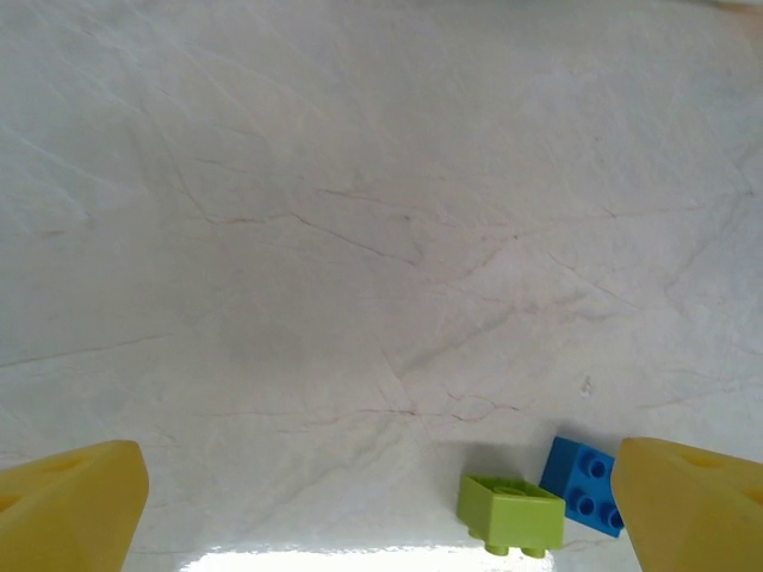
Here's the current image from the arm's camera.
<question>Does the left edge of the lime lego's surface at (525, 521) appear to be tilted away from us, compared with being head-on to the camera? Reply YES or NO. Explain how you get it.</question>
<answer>Normal (right, down, forward): x=0.22, y=-0.14, z=-0.97
Result: NO</answer>
